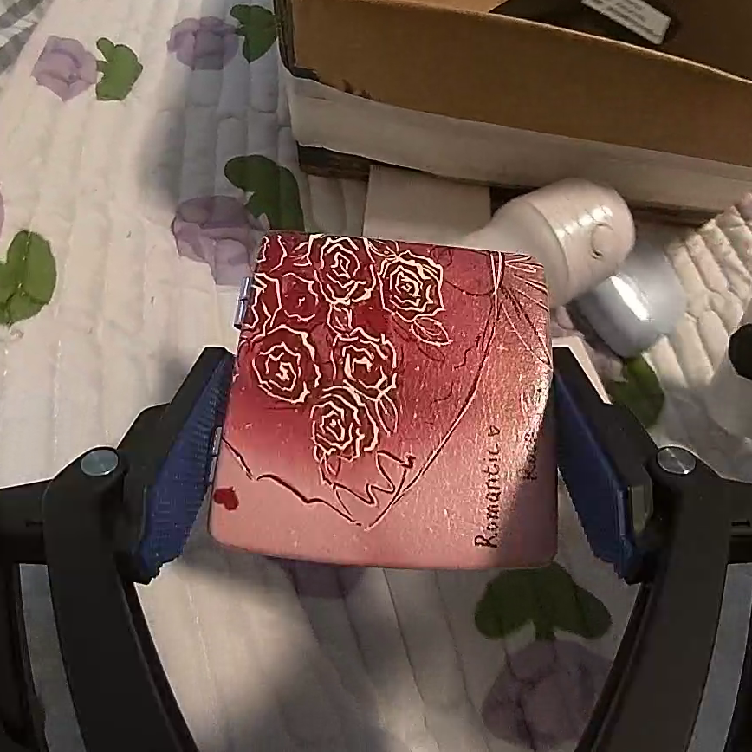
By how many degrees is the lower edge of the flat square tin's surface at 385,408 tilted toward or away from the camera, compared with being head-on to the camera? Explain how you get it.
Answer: Normal (right, down, forward): [0.06, -0.29, -0.96]
Result: 13 degrees toward
